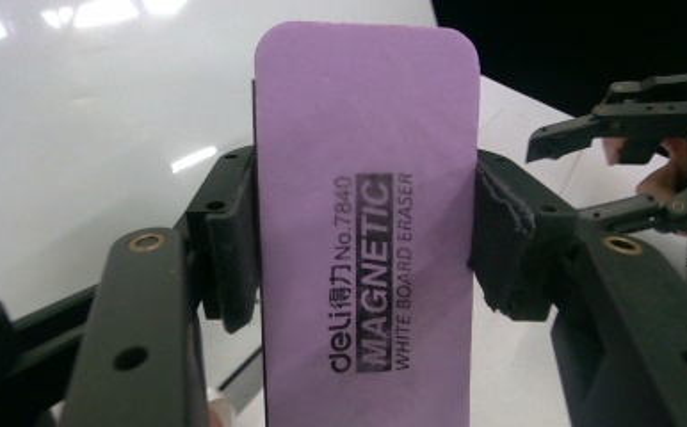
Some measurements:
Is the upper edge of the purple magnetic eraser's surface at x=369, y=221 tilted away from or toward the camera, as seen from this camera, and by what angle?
toward by 6°
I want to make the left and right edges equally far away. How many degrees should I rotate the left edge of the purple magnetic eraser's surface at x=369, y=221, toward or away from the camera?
turn it away from the camera by 12°
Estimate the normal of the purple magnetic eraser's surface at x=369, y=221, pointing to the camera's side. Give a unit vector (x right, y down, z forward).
x=0.14, y=0.09, z=-0.99
